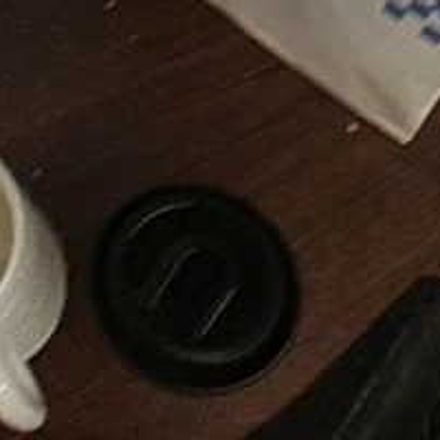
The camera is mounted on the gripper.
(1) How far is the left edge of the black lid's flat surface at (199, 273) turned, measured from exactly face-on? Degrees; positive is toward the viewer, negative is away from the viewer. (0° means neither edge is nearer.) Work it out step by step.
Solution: Normal (right, down, forward): [0.08, -0.36, -0.93]
Result: 3
